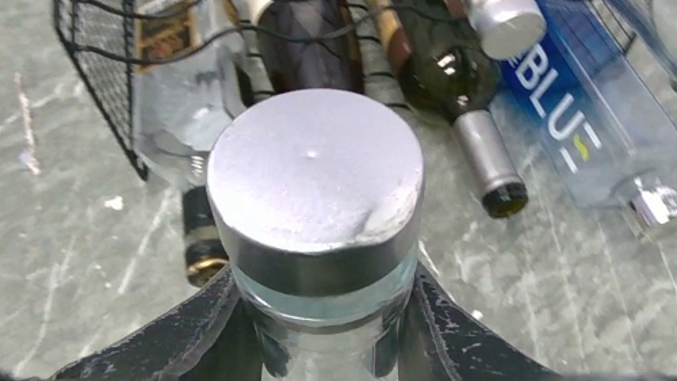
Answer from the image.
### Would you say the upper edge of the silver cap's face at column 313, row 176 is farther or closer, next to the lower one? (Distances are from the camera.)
Farther

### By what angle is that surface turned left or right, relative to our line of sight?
5 deg left

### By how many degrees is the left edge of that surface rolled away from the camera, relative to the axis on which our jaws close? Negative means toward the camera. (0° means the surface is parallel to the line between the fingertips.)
1

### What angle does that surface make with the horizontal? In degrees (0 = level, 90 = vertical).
3 deg

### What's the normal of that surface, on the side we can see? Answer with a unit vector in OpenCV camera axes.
[-0.04, -0.55, -0.83]

